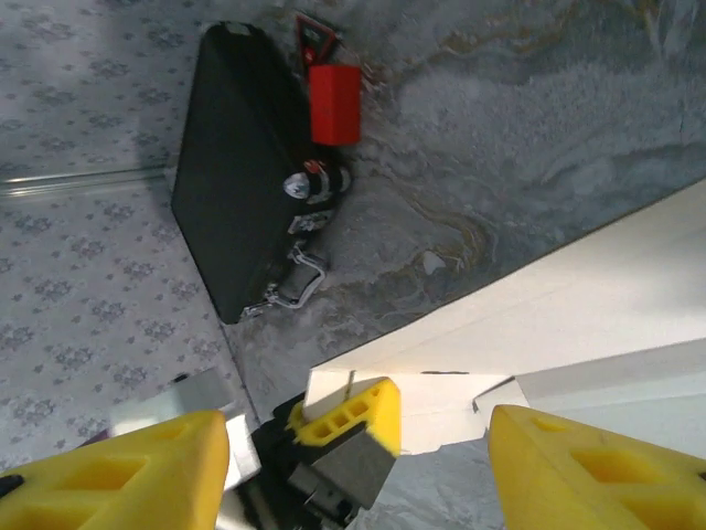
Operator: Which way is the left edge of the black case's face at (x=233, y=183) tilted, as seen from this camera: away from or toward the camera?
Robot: Away from the camera
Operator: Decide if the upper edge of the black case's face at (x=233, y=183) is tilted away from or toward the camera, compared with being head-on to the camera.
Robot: Toward the camera
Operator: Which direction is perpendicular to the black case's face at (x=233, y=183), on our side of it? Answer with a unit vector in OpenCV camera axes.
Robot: (-0.76, 0.25, -0.59)
